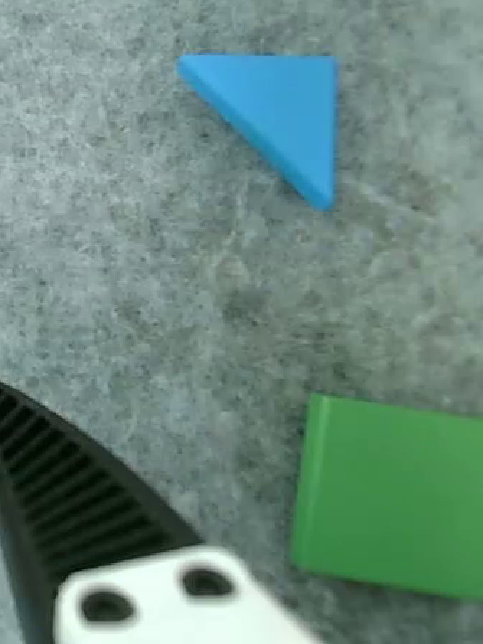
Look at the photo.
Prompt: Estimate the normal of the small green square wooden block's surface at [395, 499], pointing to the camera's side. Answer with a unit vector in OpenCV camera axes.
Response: [0.12, -0.11, -0.99]

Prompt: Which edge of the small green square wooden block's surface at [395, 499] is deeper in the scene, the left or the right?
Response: Right

